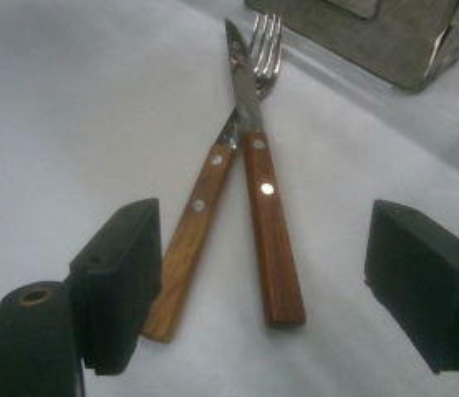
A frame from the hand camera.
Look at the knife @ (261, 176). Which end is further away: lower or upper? upper
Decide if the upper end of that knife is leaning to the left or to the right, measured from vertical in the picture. left
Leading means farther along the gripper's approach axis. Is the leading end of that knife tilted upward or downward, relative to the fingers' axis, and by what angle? 39 deg up
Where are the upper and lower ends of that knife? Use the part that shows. (231, 19) and (289, 327)
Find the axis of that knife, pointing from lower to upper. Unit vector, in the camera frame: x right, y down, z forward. (-0.10, -0.83, 0.55)
